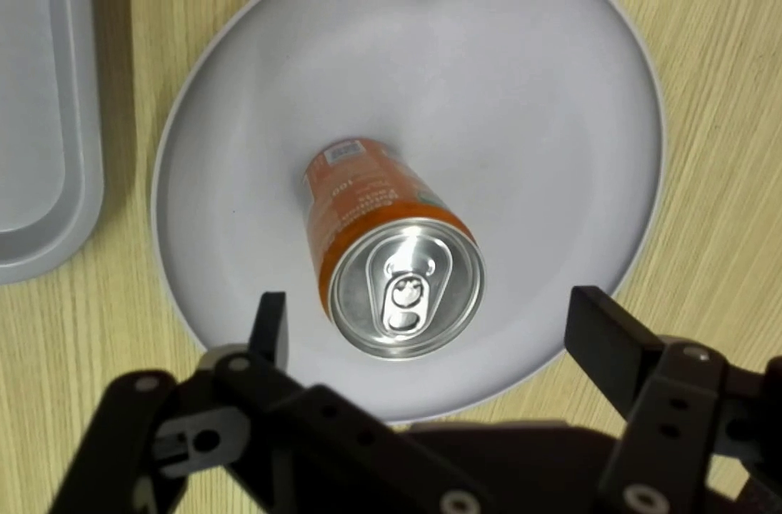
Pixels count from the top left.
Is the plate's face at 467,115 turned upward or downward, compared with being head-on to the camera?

down

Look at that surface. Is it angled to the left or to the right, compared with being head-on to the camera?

right

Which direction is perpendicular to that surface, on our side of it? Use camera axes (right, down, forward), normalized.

x=0.25, y=0.45, z=-0.85

